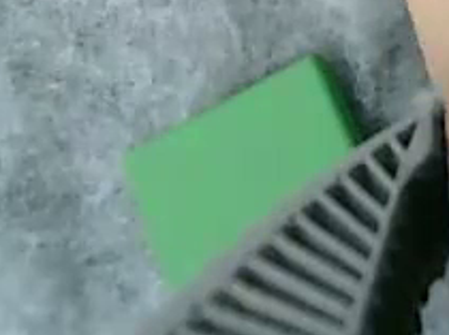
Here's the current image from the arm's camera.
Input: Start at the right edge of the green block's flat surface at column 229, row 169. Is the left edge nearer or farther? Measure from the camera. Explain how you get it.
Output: Normal (right, down, forward): x=-0.47, y=-0.04, z=-0.88
Result: farther
